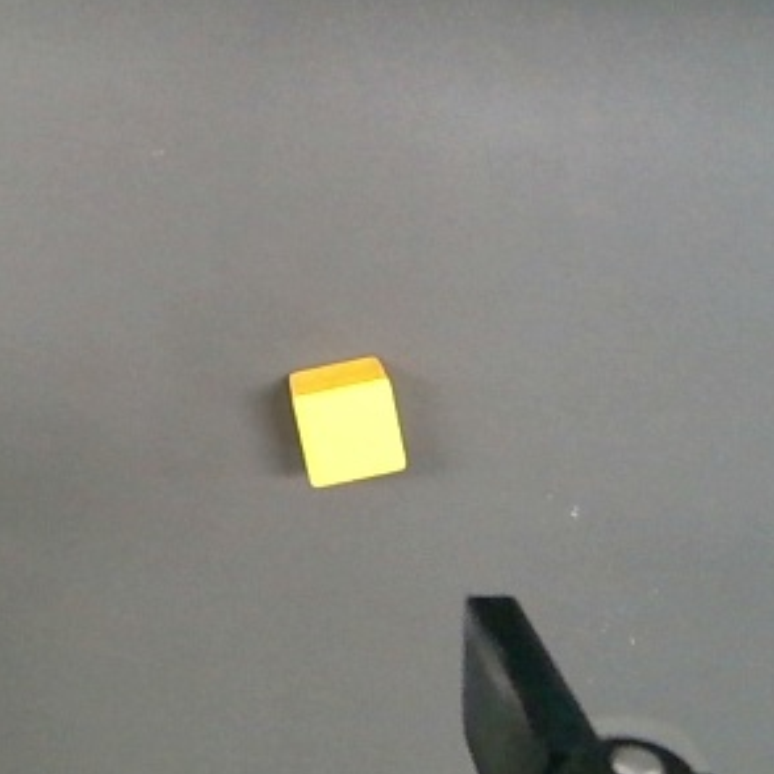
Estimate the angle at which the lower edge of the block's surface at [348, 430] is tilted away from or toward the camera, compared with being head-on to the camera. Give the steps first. Normal (right, down, forward): x=0.18, y=0.21, z=-0.96
Result: 14 degrees away from the camera
